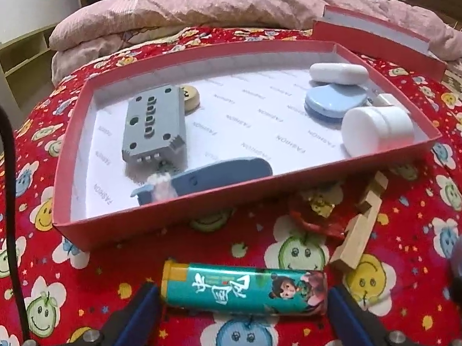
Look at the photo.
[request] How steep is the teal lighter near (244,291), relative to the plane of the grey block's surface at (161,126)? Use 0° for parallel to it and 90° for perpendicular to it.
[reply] 3 degrees.
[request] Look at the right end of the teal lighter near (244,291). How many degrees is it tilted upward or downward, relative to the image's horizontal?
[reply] Downward by 3 degrees.
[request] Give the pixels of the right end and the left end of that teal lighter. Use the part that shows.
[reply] (326,293) and (161,284)
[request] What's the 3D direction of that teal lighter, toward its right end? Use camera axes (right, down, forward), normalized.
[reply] [1.00, 0.04, -0.08]
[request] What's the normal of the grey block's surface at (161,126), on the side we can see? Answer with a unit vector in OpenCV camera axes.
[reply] [-0.11, -0.47, -0.88]
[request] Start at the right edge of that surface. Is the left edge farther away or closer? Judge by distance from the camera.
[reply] Farther away.
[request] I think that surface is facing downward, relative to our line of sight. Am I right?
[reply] No.
